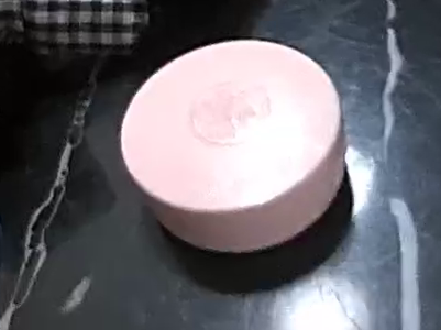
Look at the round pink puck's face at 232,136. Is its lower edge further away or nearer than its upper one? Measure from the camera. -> nearer
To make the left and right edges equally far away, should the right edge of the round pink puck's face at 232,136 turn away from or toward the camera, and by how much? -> turn it away from the camera by 14°
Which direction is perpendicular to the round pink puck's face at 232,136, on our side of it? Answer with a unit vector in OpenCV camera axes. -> x=-0.21, y=-0.57, z=-0.79
